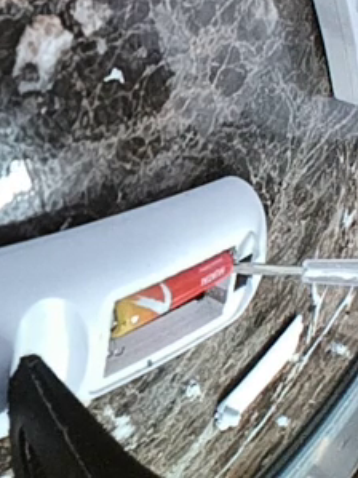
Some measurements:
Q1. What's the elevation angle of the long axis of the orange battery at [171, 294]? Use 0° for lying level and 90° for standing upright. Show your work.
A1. Ends: left [107, 324]; right [234, 261]
Axis, right to left (right, down, forward): x=-0.66, y=0.26, z=-0.71
Up: x=0.76, y=0.36, z=-0.54
Result: 1 degree

